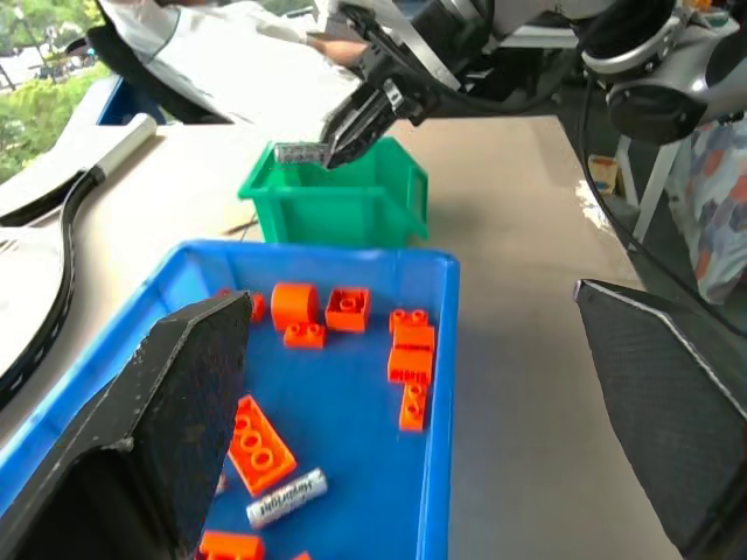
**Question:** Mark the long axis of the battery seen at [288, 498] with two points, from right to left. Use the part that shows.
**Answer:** [325, 478] and [249, 519]

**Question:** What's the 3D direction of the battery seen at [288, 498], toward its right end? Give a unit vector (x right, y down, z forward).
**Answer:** x=0.87, y=-0.36, z=0.34

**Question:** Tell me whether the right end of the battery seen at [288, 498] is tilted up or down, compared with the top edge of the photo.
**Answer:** up

